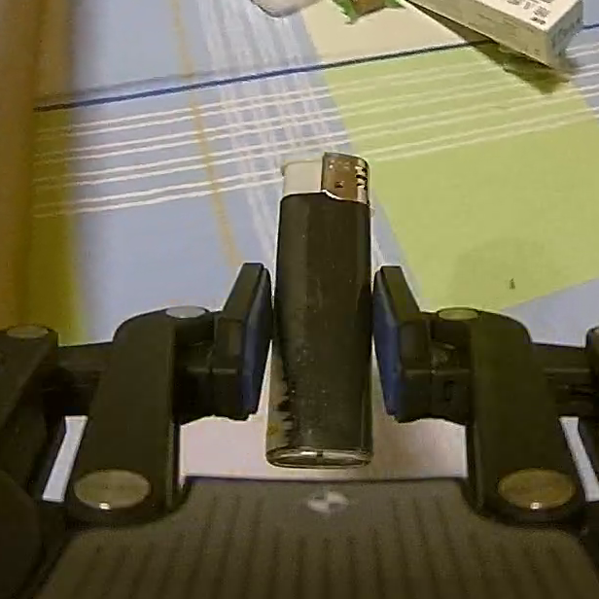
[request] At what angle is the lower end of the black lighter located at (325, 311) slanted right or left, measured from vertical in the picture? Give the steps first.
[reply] Ends: lower (321, 468); upper (329, 152)
Result: 1° left
